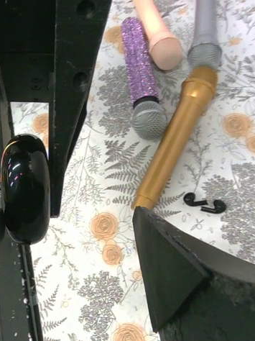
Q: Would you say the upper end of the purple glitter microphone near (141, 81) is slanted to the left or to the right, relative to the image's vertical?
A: left
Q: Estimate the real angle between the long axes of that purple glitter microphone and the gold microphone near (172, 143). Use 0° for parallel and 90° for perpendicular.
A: 35 degrees
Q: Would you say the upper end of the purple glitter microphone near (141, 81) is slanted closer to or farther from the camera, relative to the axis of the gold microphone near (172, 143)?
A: farther
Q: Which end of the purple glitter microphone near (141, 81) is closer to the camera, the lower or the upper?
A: lower
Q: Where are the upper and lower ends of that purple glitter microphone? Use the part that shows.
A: (128, 18) and (153, 140)
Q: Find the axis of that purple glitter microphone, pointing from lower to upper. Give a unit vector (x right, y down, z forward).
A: [-0.12, -0.87, 0.47]
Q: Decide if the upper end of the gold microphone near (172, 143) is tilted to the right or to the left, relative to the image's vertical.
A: right
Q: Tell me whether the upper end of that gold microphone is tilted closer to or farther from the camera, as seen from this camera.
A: farther
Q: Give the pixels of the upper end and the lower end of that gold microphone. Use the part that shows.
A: (209, 67) and (139, 211)
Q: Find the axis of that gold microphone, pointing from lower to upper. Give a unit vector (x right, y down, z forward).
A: [0.43, -0.87, 0.26]
